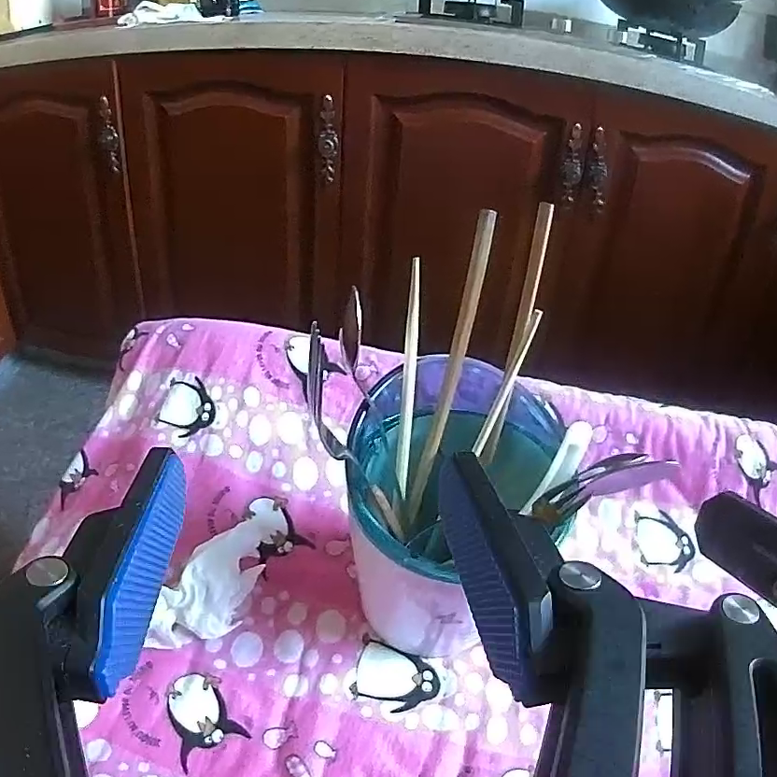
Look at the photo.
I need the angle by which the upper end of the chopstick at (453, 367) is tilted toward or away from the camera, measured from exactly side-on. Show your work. Ends: upper (490, 210); lower (409, 521)
Axis, lower to upper (right, down, forward): [0.24, -0.95, -0.18]
Result: toward by 7°
